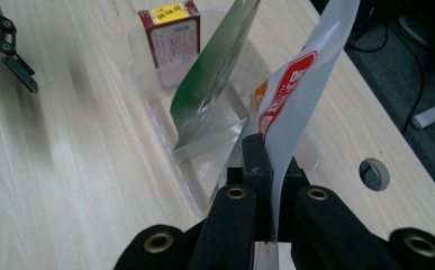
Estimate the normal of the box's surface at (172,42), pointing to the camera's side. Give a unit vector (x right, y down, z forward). [0.40, 0.85, -0.32]
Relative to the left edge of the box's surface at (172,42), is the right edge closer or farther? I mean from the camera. Farther
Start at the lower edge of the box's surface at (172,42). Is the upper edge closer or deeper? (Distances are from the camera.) Closer
